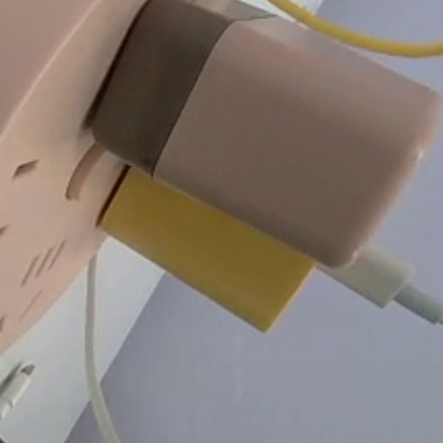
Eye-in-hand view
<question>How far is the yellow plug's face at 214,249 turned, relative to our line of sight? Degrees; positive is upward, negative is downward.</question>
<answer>-24</answer>
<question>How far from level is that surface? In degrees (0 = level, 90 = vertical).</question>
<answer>88°</answer>
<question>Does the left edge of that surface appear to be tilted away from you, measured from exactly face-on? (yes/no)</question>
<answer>yes</answer>
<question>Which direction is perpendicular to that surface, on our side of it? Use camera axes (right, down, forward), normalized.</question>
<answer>x=-0.31, y=0.36, z=-0.88</answer>
